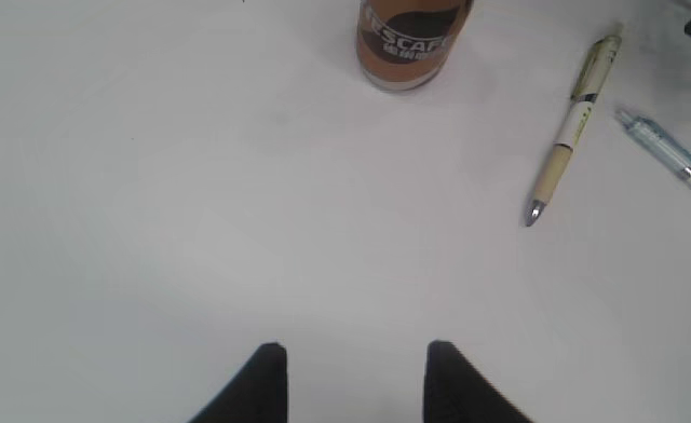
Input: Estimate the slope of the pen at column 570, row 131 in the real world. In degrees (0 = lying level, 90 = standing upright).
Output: 1 degree
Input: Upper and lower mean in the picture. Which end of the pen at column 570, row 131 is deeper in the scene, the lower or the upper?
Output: upper
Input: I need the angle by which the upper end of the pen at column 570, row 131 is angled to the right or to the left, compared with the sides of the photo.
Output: 23 degrees right
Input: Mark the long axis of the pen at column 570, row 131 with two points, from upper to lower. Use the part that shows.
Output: column 615, row 23 and column 530, row 227
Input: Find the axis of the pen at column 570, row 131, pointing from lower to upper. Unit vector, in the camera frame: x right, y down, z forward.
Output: x=0.43, y=-0.87, z=0.23
